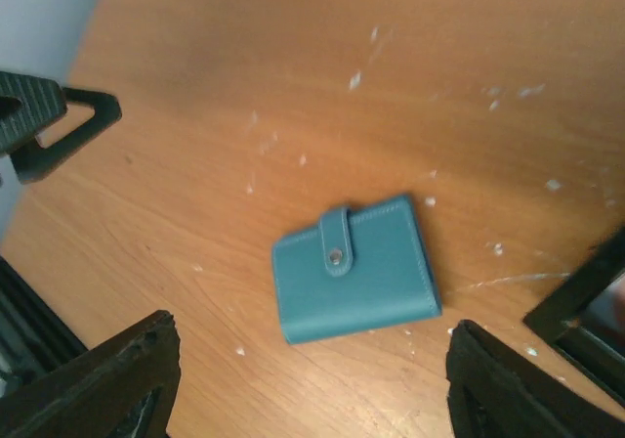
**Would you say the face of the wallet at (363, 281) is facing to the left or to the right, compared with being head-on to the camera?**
left

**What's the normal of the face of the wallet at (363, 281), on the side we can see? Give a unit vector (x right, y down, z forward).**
(-0.48, -0.20, -0.86)

